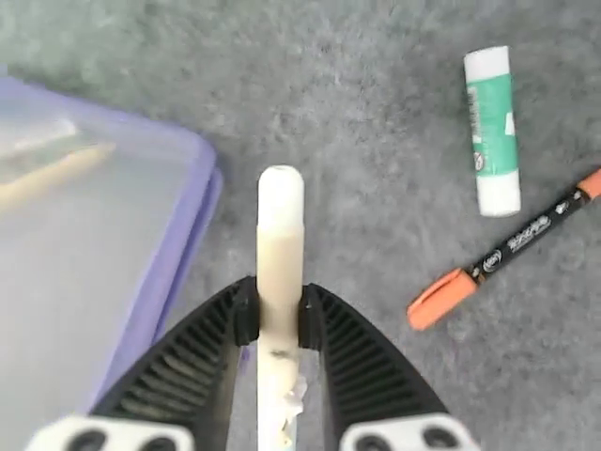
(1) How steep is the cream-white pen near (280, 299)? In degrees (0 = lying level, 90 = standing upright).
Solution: 7°
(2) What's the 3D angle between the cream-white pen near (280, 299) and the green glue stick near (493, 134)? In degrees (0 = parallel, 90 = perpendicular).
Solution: 17°
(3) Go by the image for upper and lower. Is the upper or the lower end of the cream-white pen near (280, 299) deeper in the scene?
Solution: the lower end
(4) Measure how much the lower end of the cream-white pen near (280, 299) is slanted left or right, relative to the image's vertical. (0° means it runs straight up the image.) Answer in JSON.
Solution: {"direction": "left", "degrees": 2}
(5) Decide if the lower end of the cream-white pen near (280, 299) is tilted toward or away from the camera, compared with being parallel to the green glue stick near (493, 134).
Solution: away
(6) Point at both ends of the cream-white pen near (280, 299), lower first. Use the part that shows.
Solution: (274, 450) and (285, 165)
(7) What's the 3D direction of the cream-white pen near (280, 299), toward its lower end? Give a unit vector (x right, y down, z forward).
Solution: [-0.05, 0.93, 0.35]
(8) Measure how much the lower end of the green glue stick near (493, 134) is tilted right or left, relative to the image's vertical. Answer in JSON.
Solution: {"direction": "right", "degrees": 6}
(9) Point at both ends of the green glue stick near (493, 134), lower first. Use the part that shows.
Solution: (502, 216) and (484, 48)
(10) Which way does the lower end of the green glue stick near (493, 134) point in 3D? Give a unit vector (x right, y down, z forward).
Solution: [0.22, 0.95, 0.23]
